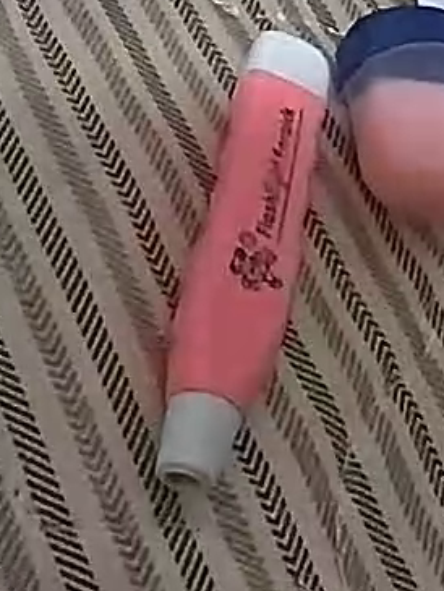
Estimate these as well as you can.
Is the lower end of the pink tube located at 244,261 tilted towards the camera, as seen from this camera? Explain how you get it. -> Ends: lower 180,483; upper 293,35
Axis, upper to lower (right, down, forward): (-0.23, 0.80, -0.56)
Result: Yes.
